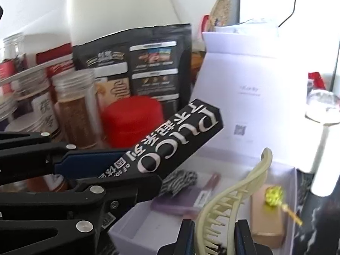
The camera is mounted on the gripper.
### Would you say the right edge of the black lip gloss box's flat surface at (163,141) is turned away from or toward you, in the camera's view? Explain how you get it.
Normal (right, down, forward): [-0.31, -0.72, -0.63]
Result: Toward.

